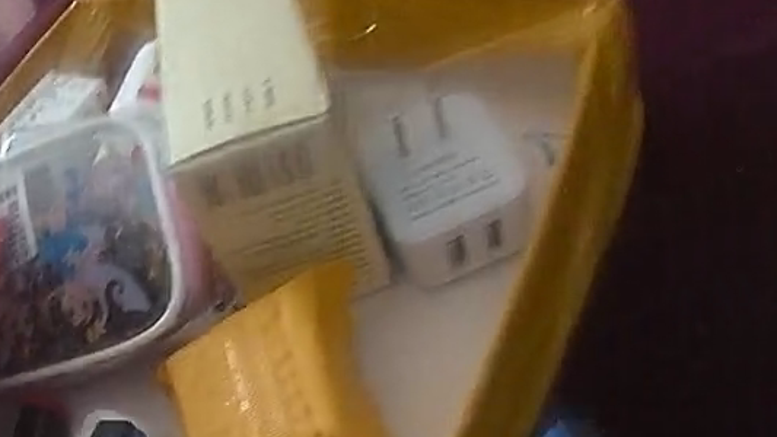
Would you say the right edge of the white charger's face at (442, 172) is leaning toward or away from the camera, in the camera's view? toward
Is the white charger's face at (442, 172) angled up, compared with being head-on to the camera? yep
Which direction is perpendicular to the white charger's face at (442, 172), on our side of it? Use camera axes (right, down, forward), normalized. x=-0.29, y=-0.61, z=-0.74
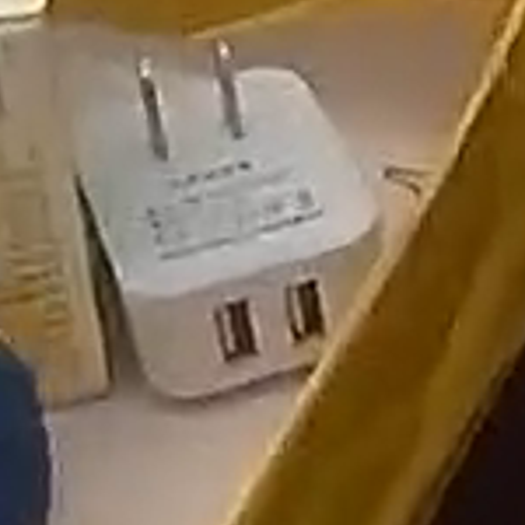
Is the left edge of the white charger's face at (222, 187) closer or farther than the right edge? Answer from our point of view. farther
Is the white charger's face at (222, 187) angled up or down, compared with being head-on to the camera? up
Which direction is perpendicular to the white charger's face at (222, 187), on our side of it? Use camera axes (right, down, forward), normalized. x=-0.13, y=-0.74, z=-0.66
